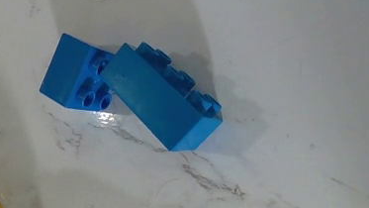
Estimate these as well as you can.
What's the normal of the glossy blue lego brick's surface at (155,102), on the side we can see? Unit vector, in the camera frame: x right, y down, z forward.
(-0.33, -0.07, -0.94)
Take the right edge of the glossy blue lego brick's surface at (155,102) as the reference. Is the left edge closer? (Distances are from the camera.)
nope
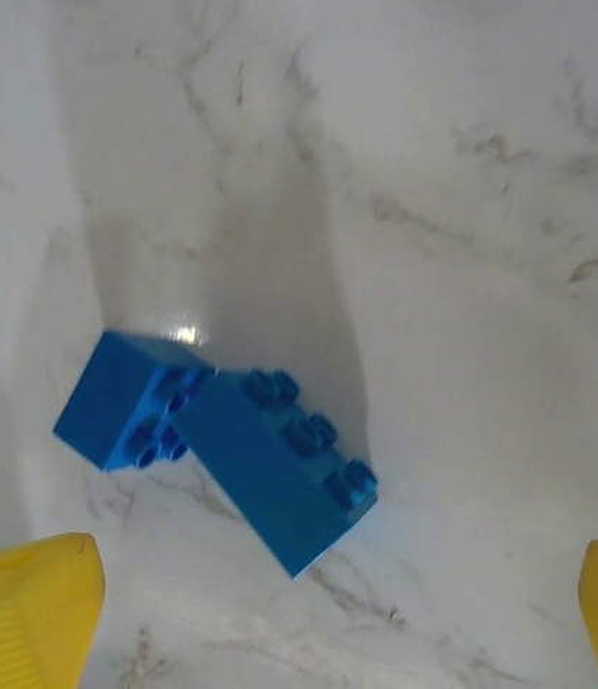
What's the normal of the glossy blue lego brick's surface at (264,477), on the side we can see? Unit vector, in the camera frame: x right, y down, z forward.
(-0.32, -0.08, -0.94)
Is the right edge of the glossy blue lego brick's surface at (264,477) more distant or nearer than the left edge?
nearer
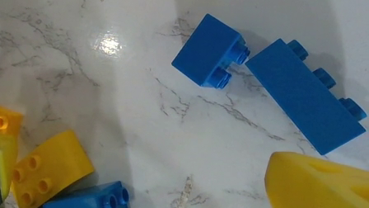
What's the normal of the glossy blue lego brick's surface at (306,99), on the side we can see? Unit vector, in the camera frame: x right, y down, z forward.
(-0.25, 0.02, -0.97)
